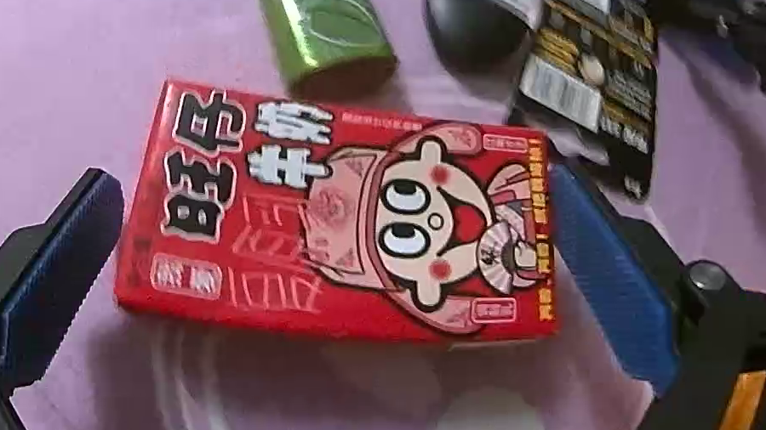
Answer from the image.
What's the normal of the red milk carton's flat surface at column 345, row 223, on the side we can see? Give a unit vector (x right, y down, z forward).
(0.19, -0.19, -0.96)

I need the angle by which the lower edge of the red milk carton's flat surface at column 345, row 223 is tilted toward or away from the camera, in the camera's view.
10 degrees toward.

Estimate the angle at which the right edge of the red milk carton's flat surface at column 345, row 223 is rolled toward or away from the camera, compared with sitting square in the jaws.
5 degrees away.

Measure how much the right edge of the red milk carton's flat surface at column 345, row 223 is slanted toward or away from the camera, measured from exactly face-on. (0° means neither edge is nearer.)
8 degrees away.

